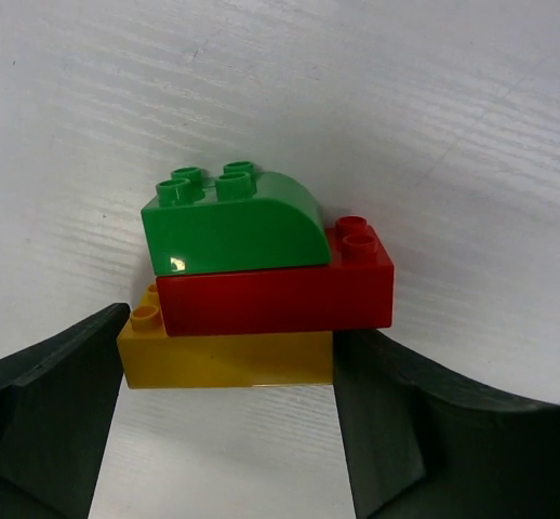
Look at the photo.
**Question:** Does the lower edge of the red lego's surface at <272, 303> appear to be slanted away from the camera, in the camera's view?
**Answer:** yes

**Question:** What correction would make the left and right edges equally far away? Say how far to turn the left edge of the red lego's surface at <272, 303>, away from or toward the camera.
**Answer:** 0°

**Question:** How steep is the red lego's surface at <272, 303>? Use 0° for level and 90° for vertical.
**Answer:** 2°

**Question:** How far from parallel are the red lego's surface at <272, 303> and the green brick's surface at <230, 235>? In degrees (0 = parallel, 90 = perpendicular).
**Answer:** 2°

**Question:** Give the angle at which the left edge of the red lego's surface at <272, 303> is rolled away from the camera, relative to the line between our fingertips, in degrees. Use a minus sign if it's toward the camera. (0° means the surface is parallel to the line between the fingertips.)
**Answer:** 3

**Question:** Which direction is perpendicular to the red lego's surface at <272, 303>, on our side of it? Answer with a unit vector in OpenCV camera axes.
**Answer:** x=0.02, y=0.36, z=-0.93

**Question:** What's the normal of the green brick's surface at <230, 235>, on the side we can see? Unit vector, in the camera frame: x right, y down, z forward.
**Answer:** x=0.04, y=0.34, z=-0.94

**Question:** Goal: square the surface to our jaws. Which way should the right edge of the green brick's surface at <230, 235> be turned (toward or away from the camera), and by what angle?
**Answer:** turn it away from the camera by 2°

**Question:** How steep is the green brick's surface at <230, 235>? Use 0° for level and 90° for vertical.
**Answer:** 4°

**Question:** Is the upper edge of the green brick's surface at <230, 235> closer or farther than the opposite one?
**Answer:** closer

